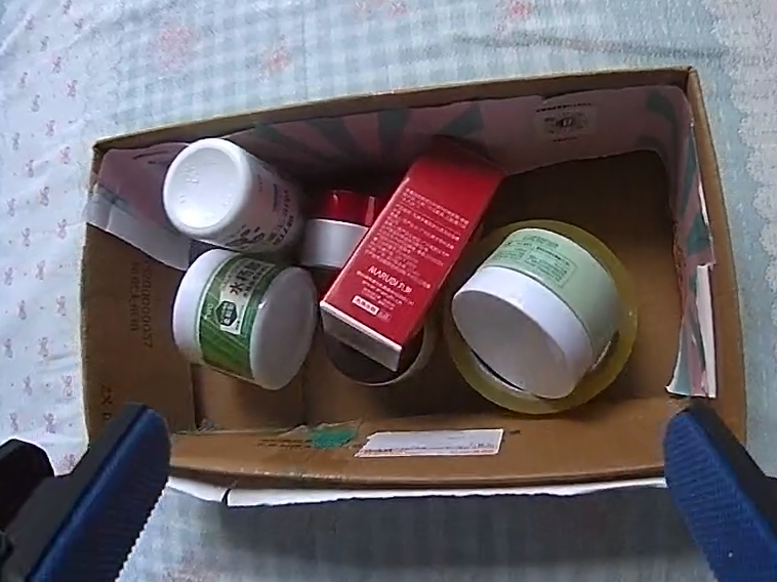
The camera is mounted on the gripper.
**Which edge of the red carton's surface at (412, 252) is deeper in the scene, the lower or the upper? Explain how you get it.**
Normal (right, down, forward): x=0.03, y=-0.33, z=-0.95
Result: Upper.

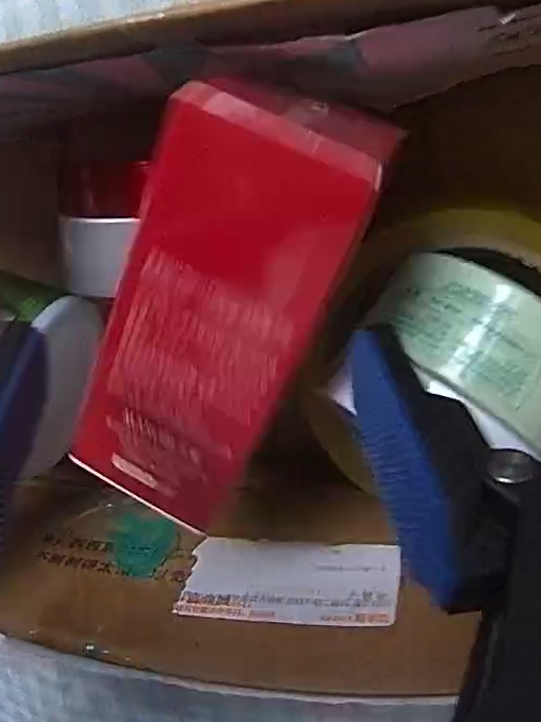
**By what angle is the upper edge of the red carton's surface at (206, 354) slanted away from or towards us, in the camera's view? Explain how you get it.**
Normal (right, down, forward): x=-0.15, y=0.27, z=-0.95
Result: 15° towards.

